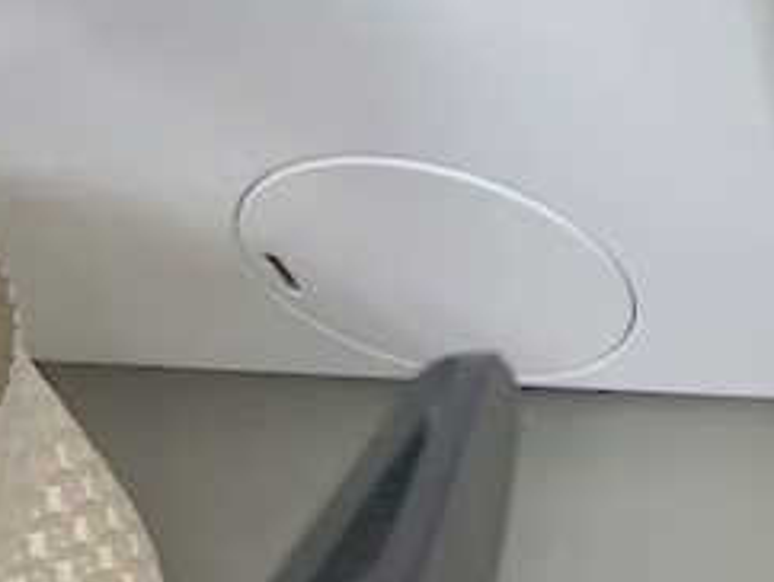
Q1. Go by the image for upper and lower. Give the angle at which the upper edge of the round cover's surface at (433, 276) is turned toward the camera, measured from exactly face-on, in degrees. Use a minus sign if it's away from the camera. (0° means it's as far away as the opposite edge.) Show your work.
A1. Normal (right, down, forward): x=-0.28, y=0.82, z=-0.49
Result: 58

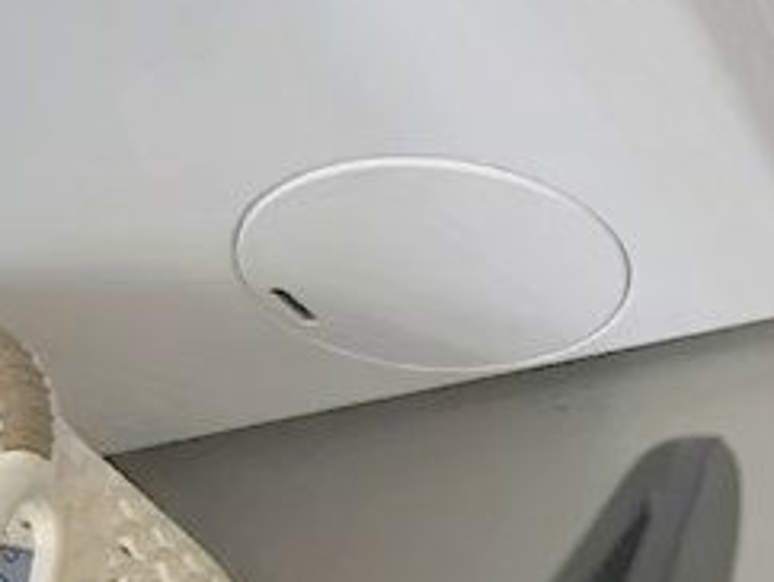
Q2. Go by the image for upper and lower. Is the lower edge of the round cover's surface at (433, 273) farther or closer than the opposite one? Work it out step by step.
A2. Normal (right, down, forward): x=-0.11, y=0.85, z=-0.52
Result: farther

